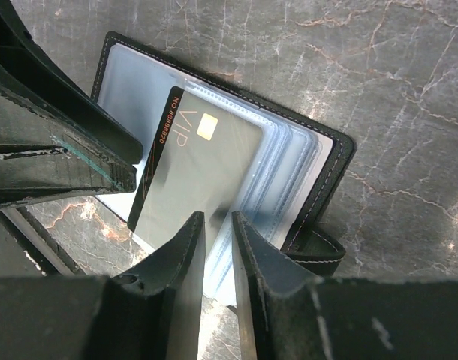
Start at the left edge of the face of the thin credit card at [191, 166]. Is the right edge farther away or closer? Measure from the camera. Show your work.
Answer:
Normal (right, down, forward): (-0.45, 0.11, -0.89)
Result: Closer.
